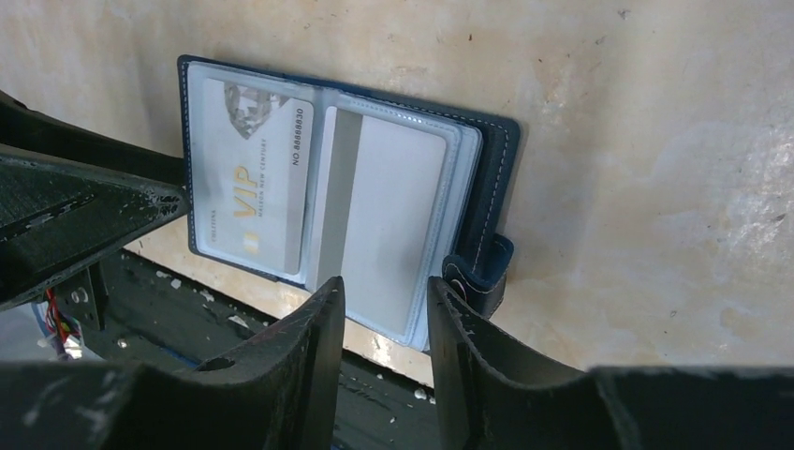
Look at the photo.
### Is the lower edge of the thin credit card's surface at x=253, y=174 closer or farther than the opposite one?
farther

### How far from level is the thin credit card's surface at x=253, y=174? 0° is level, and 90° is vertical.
12°

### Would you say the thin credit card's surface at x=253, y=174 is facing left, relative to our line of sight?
yes

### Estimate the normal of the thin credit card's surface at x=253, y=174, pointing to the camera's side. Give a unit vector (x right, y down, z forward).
[-0.31, 0.32, -0.90]

